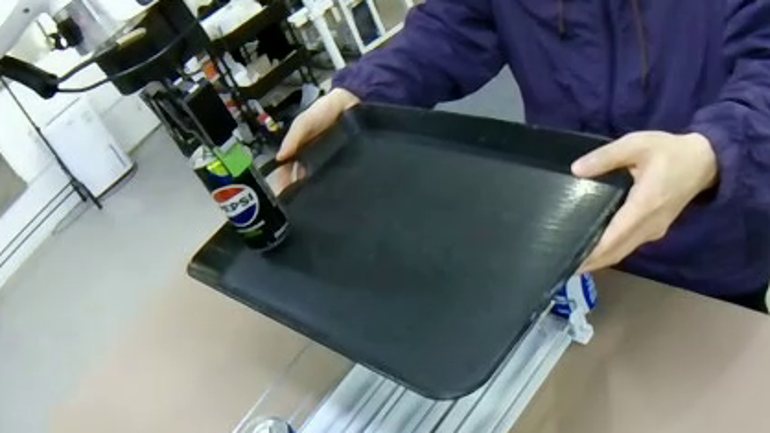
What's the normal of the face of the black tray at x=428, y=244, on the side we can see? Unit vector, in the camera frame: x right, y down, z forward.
[-0.47, -0.68, -0.56]
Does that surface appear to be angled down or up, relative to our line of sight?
up
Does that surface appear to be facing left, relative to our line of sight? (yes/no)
yes
